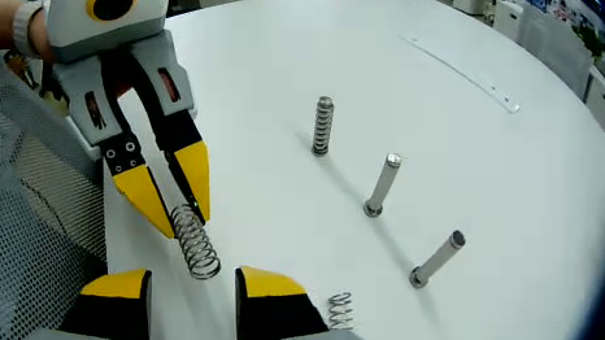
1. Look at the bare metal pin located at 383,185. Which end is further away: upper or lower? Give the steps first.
Ends: upper 396,153; lower 368,215
Axis, lower to upper (right, down, forward): x=0.08, y=-0.67, z=-0.74
Result: lower
